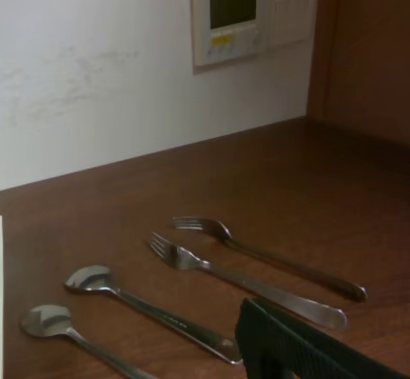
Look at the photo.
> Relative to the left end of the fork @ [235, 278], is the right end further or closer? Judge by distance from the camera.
closer
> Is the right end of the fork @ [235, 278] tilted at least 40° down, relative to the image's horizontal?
nope
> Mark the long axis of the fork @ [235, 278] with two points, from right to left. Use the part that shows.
[347, 323] and [148, 244]
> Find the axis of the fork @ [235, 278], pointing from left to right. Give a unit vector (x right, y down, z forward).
[0.88, 0.22, -0.41]
